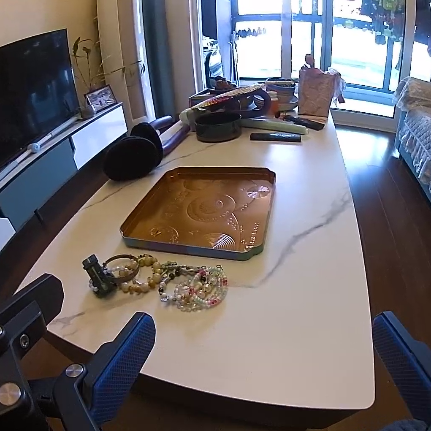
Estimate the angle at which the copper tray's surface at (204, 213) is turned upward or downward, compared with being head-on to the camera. 54 degrees up.
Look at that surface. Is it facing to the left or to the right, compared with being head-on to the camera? Left.
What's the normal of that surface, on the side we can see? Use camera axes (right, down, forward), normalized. [-0.13, -0.79, -0.60]
